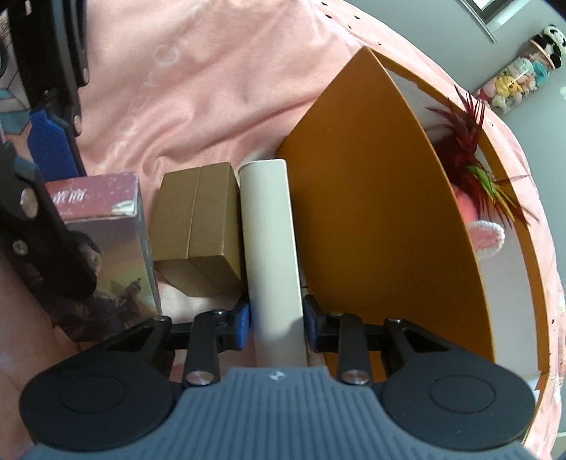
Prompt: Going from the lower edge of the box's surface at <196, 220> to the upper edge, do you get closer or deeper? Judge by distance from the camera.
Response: deeper

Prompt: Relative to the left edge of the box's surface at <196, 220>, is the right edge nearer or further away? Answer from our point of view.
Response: nearer

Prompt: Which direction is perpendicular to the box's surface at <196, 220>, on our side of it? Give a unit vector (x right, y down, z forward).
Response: (-0.10, -0.50, -0.86)

